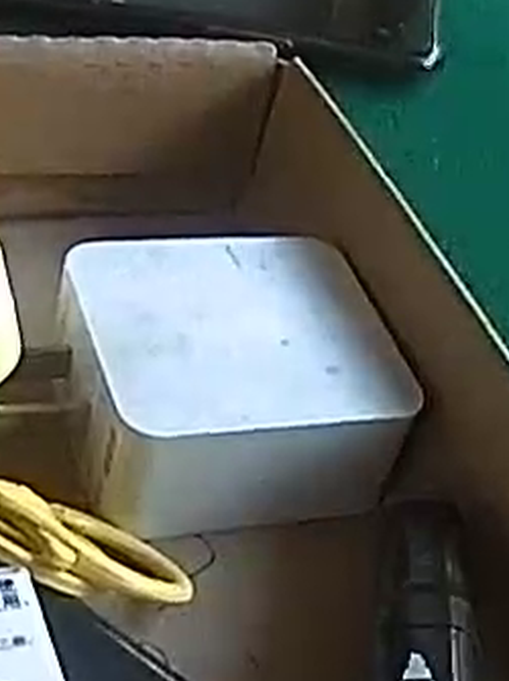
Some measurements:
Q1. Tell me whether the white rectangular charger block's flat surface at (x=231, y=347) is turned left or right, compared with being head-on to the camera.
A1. right

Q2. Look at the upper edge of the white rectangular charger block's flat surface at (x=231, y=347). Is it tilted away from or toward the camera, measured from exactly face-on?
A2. away

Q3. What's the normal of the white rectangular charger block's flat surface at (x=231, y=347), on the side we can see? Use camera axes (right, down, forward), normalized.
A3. x=0.22, y=-0.73, z=-0.64

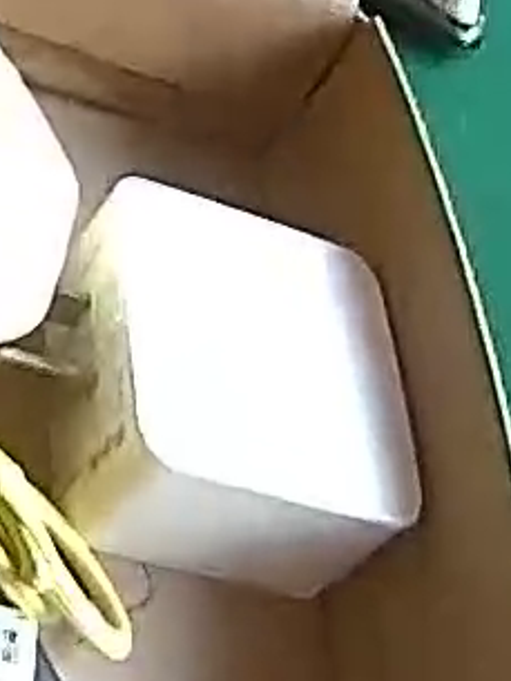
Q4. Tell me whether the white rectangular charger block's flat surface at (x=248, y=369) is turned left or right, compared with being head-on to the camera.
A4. right

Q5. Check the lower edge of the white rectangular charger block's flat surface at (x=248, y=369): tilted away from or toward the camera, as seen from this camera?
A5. toward

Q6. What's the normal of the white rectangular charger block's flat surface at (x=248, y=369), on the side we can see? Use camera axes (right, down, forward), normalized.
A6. x=0.55, y=-0.52, z=-0.65

